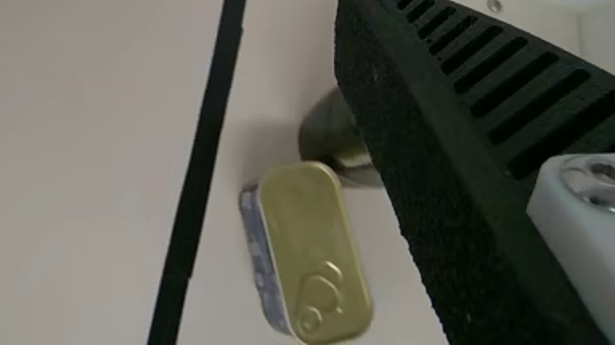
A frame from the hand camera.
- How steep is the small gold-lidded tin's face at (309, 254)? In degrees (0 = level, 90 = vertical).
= 3 deg
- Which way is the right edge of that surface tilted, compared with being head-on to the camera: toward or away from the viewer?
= Away from the viewer
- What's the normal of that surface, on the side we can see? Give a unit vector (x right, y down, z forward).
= x=0.37, y=-0.12, z=-0.92
